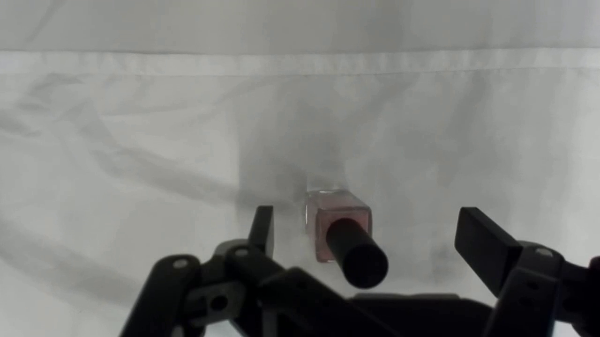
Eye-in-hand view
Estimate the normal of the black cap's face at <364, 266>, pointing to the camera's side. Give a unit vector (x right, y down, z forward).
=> (-0.04, 0.03, -1.00)
